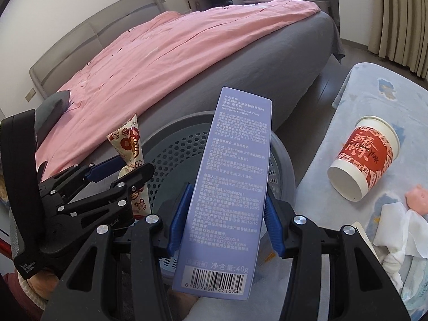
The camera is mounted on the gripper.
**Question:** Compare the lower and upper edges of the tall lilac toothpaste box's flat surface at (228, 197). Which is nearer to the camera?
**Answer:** The lower edge.

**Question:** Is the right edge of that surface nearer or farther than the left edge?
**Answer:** Farther.

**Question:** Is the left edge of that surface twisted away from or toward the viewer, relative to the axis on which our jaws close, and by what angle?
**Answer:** Toward the viewer by 8°.

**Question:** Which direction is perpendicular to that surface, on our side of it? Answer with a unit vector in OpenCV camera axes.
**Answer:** [0.08, -0.43, -0.90]

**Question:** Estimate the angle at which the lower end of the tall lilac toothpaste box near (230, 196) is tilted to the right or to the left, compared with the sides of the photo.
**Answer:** To the left by 10°.

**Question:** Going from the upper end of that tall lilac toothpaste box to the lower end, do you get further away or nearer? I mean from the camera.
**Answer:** Nearer.

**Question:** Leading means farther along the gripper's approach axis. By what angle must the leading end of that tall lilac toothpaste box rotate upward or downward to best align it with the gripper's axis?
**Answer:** Turn it downward by 42°.

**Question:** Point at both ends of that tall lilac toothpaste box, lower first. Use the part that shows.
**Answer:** (210, 298) and (246, 90)

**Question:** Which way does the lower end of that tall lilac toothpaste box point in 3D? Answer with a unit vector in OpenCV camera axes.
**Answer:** [-0.20, 0.88, -0.44]

